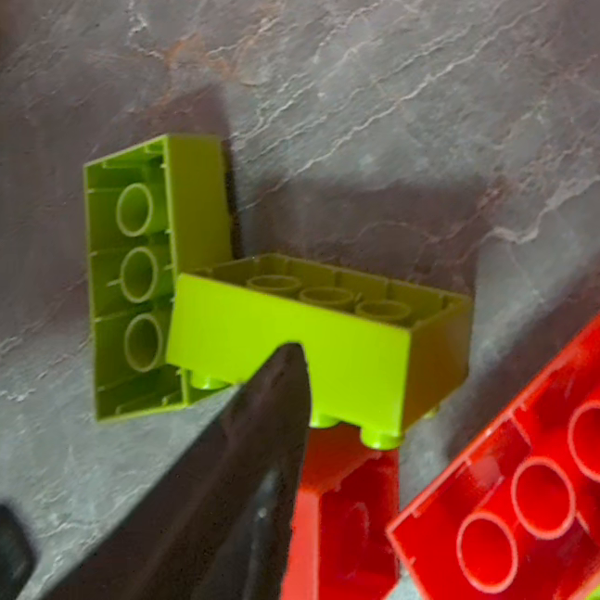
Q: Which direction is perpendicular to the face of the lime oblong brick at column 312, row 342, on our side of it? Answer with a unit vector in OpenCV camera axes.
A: x=-0.62, y=0.16, z=-0.77
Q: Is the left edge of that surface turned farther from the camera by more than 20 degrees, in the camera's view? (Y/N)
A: Y
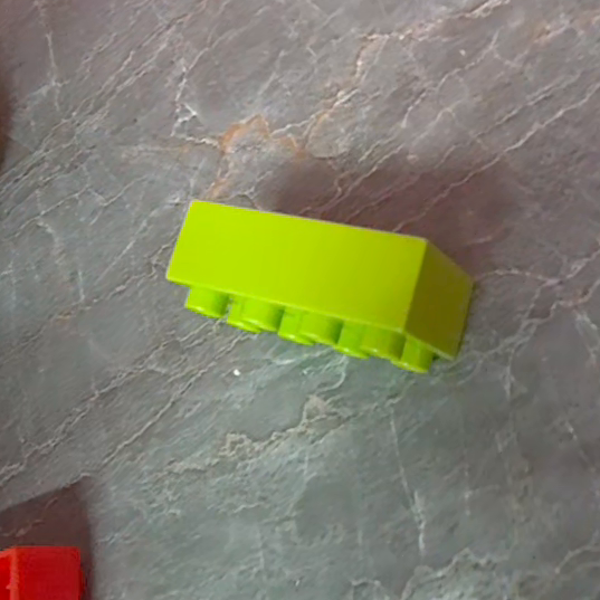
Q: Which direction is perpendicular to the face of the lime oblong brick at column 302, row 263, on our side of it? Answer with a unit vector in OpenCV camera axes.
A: x=-0.52, y=-0.25, z=-0.82
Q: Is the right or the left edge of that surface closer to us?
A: The right edge.
